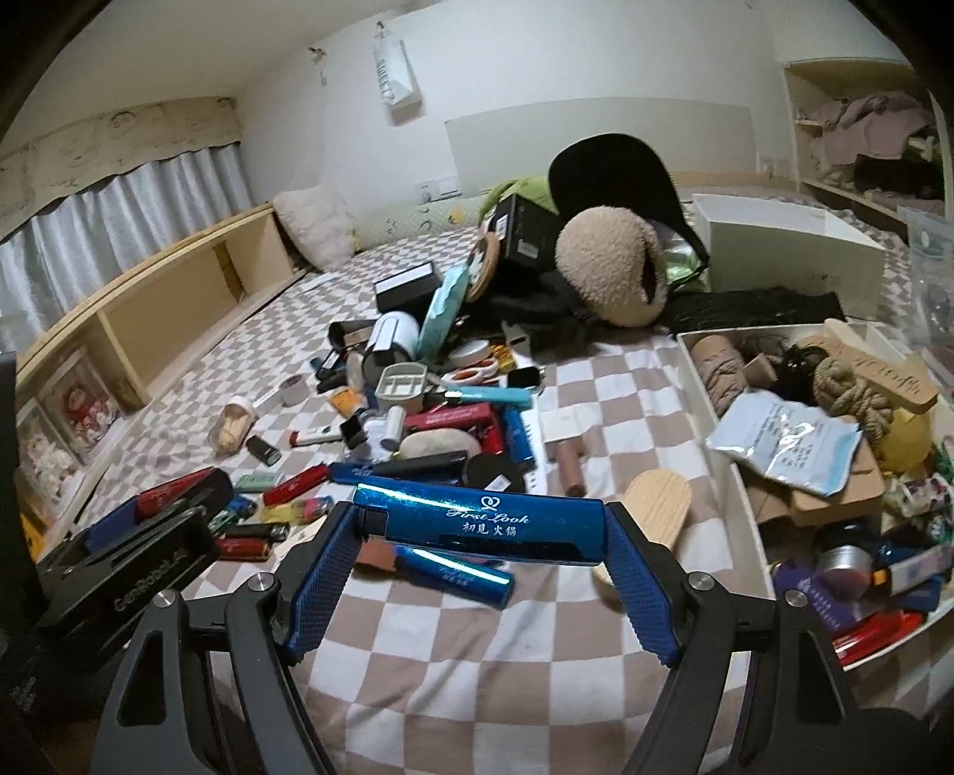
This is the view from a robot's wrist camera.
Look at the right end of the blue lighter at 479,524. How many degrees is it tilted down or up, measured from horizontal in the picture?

7 degrees down.

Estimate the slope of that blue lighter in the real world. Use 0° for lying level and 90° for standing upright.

14 degrees.

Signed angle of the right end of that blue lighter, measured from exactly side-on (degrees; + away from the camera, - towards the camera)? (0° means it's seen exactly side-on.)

-3

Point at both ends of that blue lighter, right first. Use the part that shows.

608,536 and 351,502

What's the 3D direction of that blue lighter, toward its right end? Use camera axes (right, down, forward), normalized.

x=0.99, y=0.11, z=-0.09

